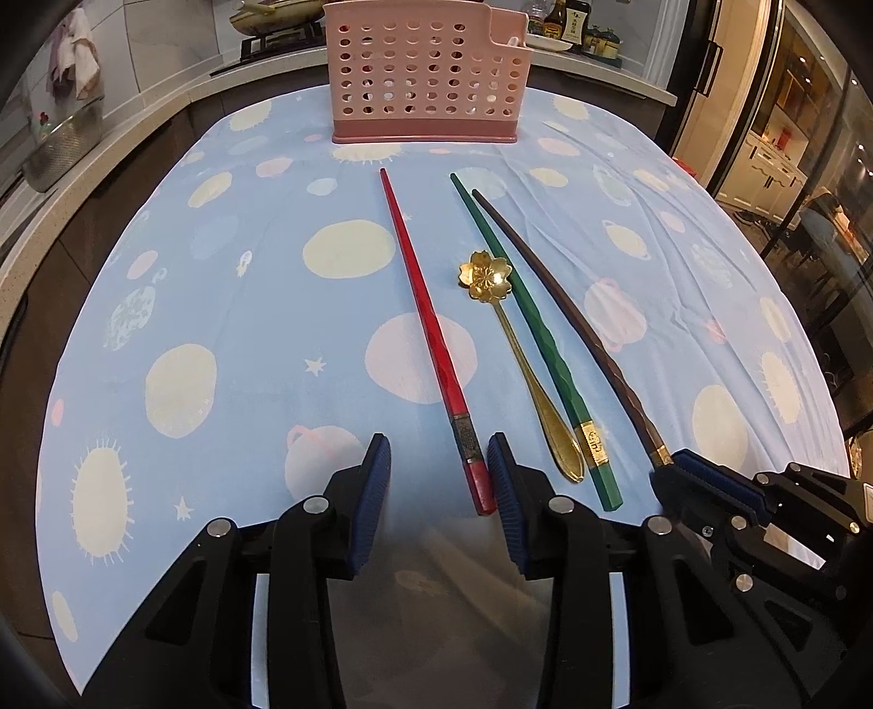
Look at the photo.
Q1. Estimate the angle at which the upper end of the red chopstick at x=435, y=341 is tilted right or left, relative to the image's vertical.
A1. Left by 17 degrees

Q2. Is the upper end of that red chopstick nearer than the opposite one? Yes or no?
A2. No

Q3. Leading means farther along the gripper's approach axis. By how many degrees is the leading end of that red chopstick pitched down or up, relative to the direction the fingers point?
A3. Up by 44 degrees

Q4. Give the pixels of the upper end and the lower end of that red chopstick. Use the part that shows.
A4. x=381, y=168 and x=489, y=514

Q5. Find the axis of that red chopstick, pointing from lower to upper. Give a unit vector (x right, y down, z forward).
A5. x=-0.25, y=-0.83, z=0.50

